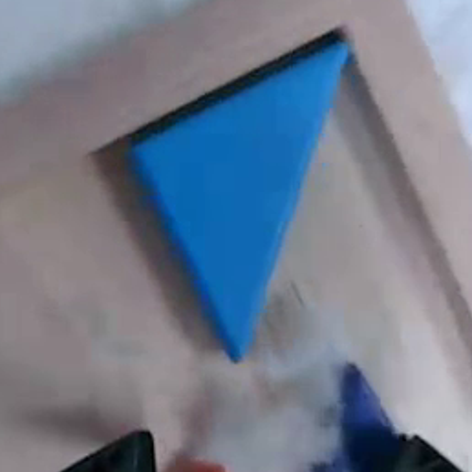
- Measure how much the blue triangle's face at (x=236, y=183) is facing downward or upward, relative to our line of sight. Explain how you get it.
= Normal (right, down, forward): (0.19, 0.10, -0.98)
Result: 2 degrees downward
